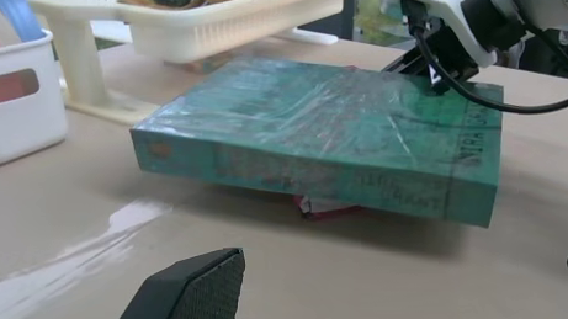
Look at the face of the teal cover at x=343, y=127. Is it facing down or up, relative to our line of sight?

up

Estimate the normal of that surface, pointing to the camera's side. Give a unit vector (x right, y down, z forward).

(-0.05, -0.88, -0.48)

